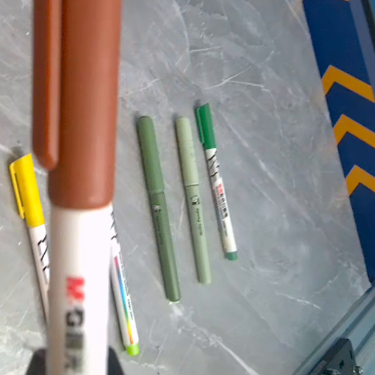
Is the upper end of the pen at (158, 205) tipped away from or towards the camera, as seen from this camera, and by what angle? Towards by 4 deg
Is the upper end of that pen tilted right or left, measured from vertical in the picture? Left
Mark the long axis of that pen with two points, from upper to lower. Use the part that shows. (143, 115) and (174, 302)
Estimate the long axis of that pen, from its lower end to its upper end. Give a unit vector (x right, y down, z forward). x=-0.16, y=-0.99, z=-0.04
